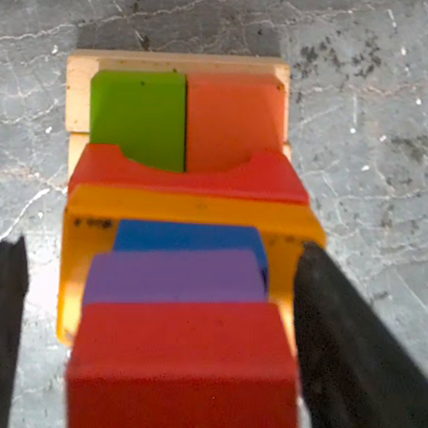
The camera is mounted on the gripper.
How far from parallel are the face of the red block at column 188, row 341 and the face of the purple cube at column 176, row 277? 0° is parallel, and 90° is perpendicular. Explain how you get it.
Normal (right, down, forward): [0.00, -0.87, -0.49]
Other normal: [0.01, -0.88, -0.48]
Result: 1 degree

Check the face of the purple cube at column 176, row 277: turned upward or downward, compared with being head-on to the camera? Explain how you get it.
Normal (right, down, forward): [0.01, -0.88, -0.48]
Result: Up

